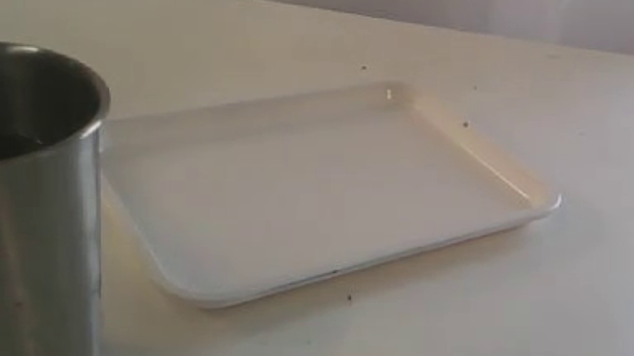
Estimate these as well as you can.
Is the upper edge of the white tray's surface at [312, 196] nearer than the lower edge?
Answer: No.
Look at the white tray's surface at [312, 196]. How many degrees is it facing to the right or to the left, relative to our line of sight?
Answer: 6° right.
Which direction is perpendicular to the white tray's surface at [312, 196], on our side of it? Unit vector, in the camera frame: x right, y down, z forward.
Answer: x=0.06, y=-0.86, z=-0.50
